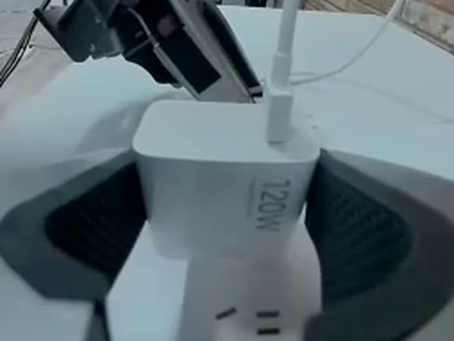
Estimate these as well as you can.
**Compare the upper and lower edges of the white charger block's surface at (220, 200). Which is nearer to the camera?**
upper

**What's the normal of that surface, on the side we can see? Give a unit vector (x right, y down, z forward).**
(-0.06, 0.76, -0.65)

